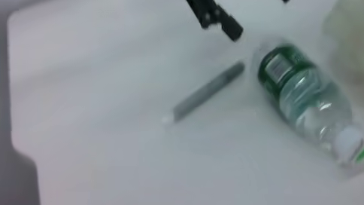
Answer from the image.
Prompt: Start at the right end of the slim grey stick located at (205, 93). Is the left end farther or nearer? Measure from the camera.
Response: Nearer.

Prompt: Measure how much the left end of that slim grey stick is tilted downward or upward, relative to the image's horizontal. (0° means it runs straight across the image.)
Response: Down by 37°.

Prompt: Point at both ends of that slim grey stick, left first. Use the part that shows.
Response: (165, 123) and (244, 64)

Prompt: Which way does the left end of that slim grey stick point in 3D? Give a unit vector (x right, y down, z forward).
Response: (-0.75, 0.56, -0.35)

